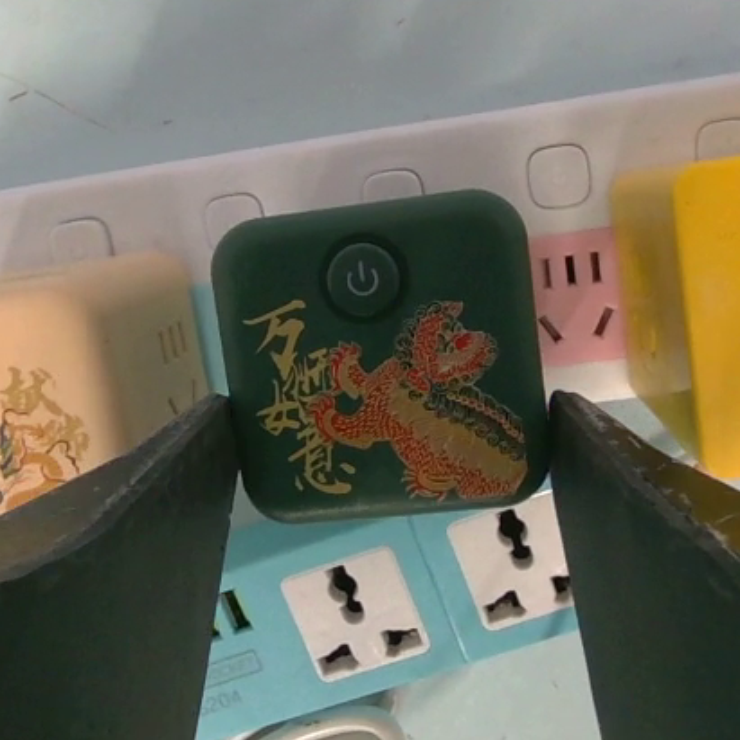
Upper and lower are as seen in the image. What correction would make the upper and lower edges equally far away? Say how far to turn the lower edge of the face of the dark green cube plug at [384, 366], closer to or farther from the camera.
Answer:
Turn it 7 degrees closer to the camera.
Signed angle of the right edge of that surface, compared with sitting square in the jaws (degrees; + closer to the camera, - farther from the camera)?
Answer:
3
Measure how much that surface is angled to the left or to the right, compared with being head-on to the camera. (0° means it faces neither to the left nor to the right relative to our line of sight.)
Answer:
4 degrees left.
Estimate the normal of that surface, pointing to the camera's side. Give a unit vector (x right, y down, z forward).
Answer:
x=-0.08, y=0.13, z=-0.99
